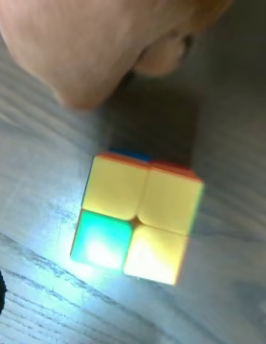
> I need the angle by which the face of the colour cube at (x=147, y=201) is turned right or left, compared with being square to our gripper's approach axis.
0°
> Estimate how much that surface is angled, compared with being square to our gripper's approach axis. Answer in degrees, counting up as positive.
20
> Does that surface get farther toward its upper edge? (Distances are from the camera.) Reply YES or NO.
NO
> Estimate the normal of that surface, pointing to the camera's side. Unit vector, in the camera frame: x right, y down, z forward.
(-0.04, 0.10, -0.99)
